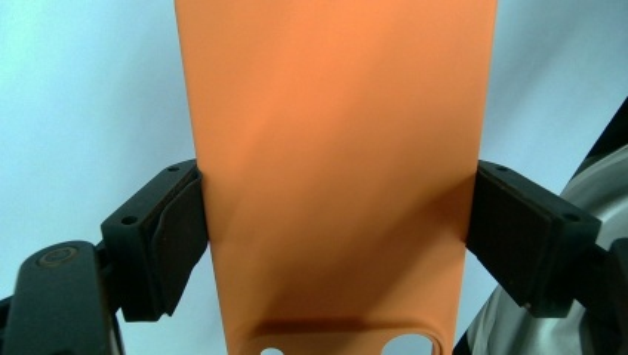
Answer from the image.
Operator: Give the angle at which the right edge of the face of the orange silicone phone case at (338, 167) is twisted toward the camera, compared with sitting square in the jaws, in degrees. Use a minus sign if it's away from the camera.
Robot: -1
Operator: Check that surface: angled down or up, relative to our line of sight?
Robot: Down
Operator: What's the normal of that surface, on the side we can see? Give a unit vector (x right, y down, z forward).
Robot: x=0.02, y=0.28, z=-0.96
